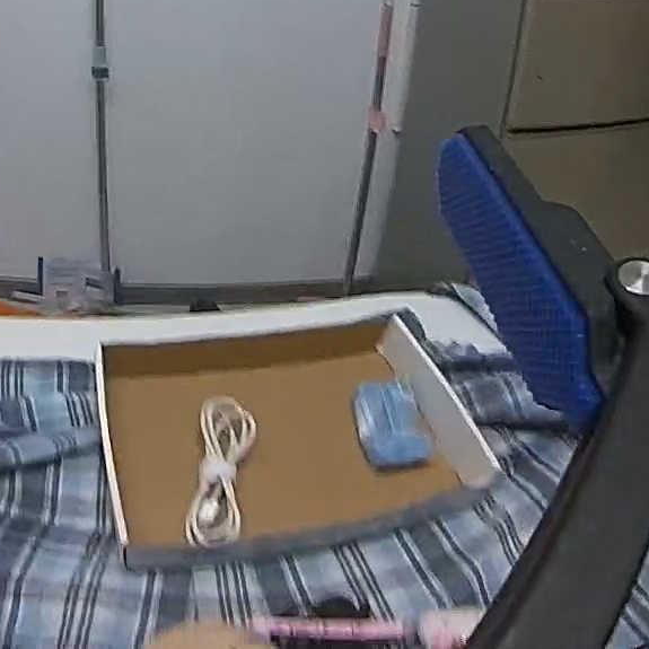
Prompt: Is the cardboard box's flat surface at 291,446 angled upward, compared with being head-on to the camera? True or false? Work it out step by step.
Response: Normal (right, down, forward): [0.17, -0.74, -0.65]
Result: True.

